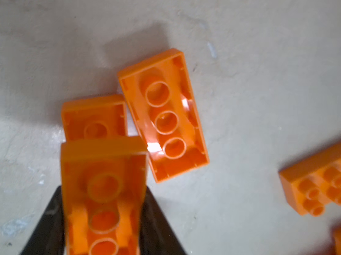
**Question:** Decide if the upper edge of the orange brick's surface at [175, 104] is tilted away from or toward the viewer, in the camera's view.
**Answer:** Toward the viewer.

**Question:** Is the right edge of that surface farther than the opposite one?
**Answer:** Yes.

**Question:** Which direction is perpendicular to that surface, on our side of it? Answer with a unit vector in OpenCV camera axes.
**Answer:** (0.42, 0.47, -0.78)

